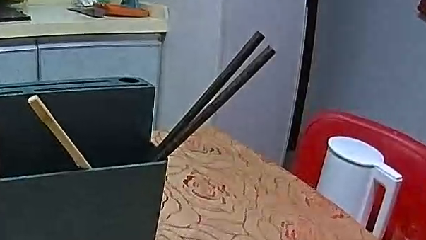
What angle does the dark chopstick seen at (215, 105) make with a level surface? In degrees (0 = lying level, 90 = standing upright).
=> 51 degrees
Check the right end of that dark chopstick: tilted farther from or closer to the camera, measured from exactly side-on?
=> Closer
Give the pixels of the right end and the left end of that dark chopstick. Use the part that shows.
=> (273, 48) and (155, 160)
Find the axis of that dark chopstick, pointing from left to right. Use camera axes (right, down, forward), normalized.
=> (0.73, -0.66, -0.16)
